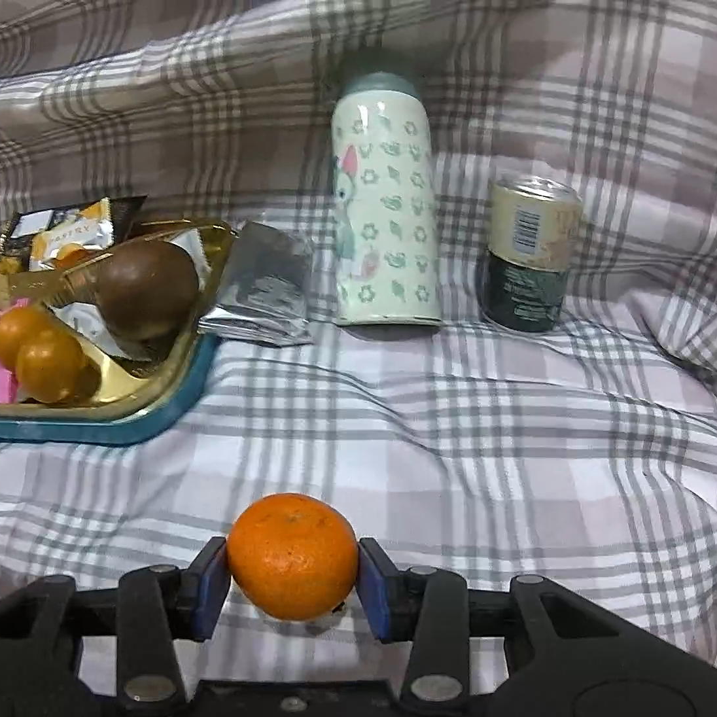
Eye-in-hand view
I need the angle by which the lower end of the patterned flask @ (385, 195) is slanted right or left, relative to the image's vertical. 0 degrees
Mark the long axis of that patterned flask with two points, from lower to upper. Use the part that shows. (383, 324) and (381, 69)
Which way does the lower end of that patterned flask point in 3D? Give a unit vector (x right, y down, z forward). (-0.04, 1.00, 0.00)
